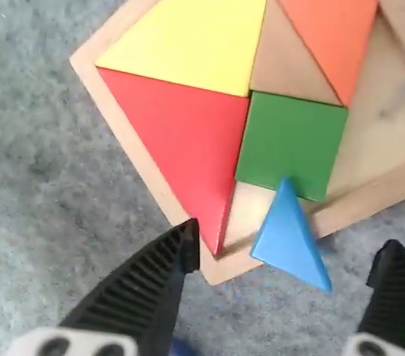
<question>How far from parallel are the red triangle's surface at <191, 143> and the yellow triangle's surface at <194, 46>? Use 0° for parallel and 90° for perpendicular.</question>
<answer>3°.</answer>
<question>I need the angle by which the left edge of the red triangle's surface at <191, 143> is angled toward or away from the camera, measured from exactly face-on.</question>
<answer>Away by 24°.</answer>
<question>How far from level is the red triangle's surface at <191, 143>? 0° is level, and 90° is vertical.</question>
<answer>5°.</answer>
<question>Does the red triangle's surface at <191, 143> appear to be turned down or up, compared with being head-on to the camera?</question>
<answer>Down.</answer>
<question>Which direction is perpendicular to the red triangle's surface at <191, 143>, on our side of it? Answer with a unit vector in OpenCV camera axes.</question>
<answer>x=-0.37, y=0.23, z=-0.90</answer>
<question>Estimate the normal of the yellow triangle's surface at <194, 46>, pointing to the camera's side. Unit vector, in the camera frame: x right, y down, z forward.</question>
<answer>x=-0.38, y=0.29, z=-0.88</answer>
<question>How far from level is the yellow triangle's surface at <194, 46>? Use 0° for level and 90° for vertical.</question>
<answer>8°.</answer>
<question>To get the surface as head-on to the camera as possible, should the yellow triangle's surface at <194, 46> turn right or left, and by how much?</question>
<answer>Turn it right by 24°.</answer>
